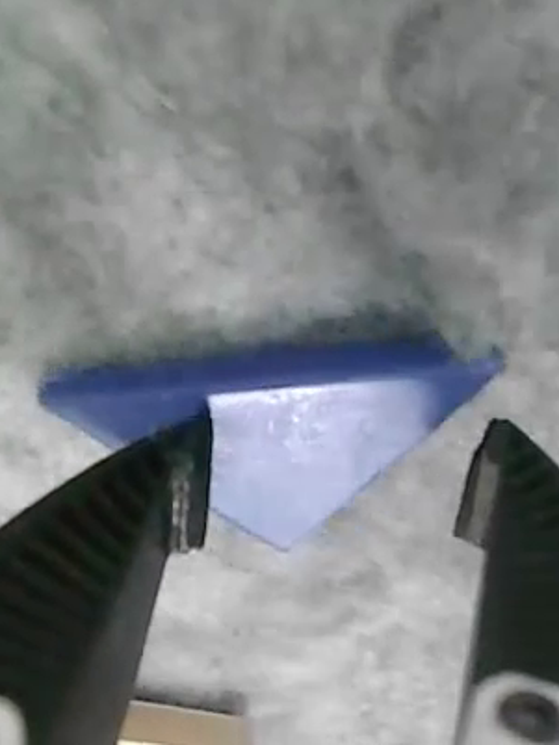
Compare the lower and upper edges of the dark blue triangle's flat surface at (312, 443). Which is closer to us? Upper
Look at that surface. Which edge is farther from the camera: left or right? Right
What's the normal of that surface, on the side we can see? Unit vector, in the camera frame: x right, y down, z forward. x=0.13, y=0.62, z=-0.77
